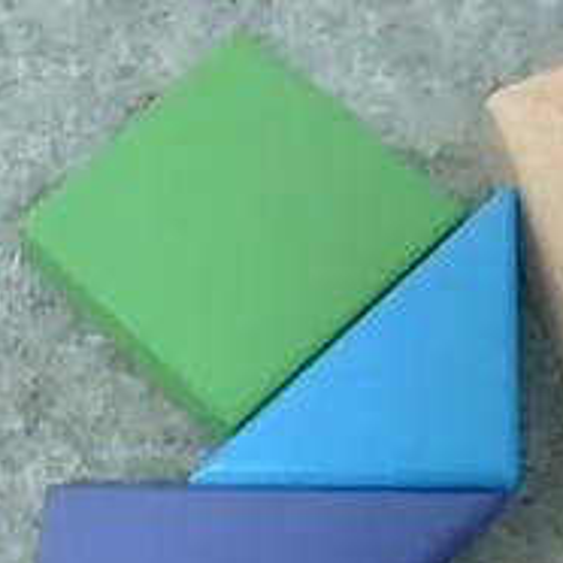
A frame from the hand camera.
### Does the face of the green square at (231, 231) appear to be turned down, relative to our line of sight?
no

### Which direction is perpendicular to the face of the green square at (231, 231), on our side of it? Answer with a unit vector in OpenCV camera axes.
x=-0.01, y=-0.51, z=-0.86

